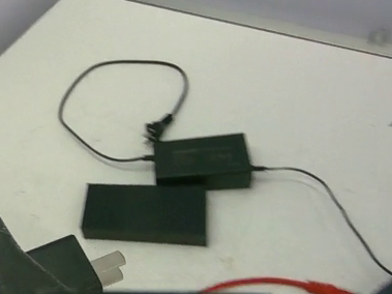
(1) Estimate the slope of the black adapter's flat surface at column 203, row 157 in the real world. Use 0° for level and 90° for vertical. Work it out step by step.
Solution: Normal (right, down, forward): (-0.04, -0.60, -0.80)
Up: (-0.02, -0.62, -0.78)
Result: 2°
